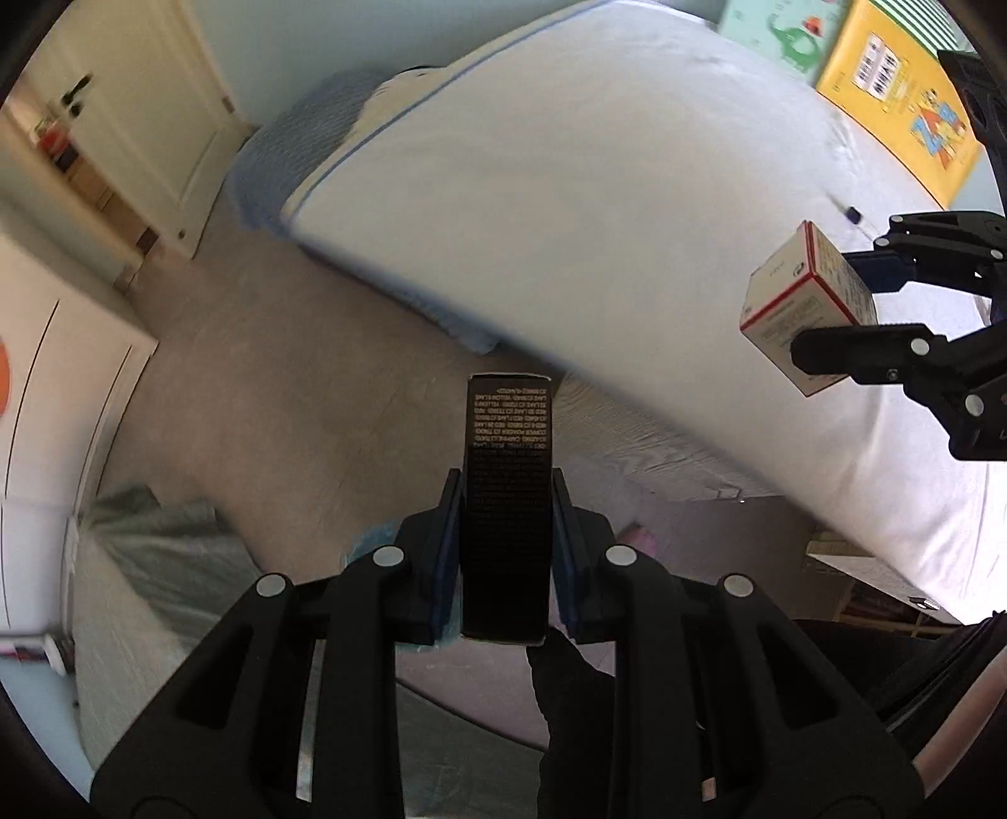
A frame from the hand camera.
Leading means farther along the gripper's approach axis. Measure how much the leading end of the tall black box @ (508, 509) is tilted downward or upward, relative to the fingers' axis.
up by 59 degrees
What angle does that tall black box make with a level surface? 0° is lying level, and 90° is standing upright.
1 degree
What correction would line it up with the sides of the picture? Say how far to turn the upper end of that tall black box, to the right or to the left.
turn it left by 2 degrees
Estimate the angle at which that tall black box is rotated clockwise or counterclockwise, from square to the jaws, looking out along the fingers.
CW by 2 degrees
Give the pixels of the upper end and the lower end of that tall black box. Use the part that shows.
(513, 373) and (503, 644)
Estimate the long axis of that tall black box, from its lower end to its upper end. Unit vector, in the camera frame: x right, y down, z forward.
[0.04, -0.97, 0.23]
